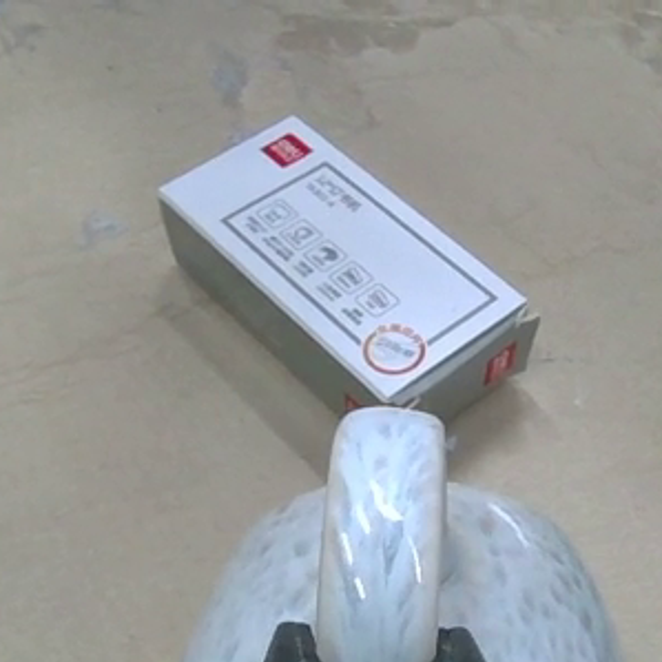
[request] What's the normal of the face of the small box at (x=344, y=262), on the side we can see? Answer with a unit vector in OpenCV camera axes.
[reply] x=-0.06, y=-0.66, z=-0.75
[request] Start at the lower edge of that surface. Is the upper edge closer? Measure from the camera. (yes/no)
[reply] No.
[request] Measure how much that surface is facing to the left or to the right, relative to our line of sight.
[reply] 4° to the left.
